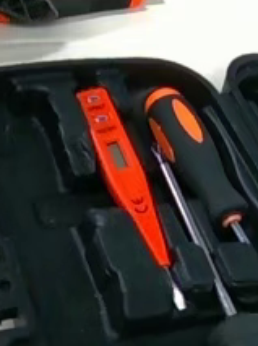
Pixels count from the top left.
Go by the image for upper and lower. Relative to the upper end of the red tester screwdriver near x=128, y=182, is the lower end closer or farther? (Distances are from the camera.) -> Closer
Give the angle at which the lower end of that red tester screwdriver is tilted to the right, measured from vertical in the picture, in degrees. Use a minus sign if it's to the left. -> 24
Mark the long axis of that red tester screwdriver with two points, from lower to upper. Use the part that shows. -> x=170, y=278 and x=86, y=88
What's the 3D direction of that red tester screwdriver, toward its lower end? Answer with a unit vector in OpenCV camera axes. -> x=0.33, y=0.74, z=-0.58
